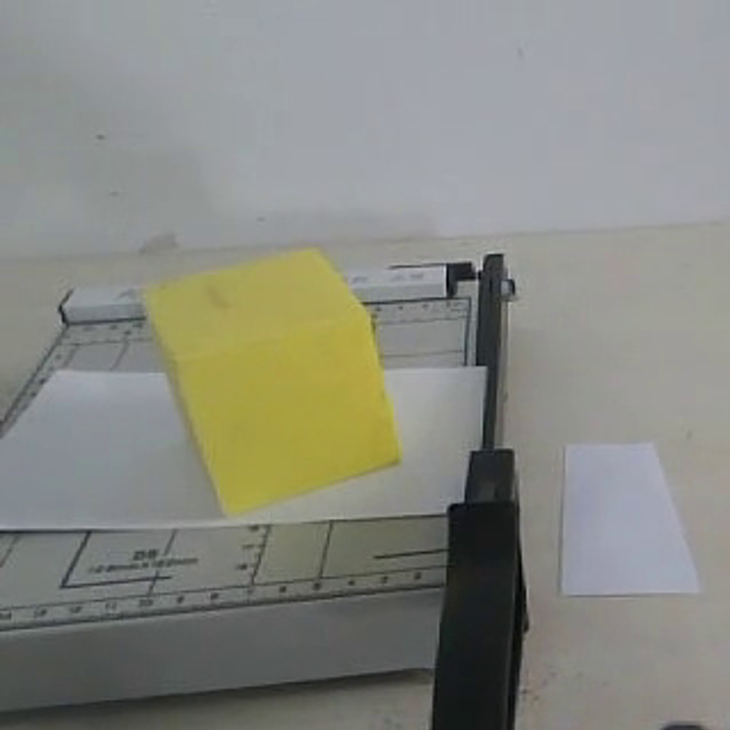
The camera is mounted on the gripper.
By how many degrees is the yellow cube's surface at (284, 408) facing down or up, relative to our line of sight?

Down by 24 deg

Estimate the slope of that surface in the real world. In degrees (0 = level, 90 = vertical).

87 deg

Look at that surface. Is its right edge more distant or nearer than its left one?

More distant

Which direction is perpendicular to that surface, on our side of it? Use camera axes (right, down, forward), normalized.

[0.27, 0.36, -0.89]

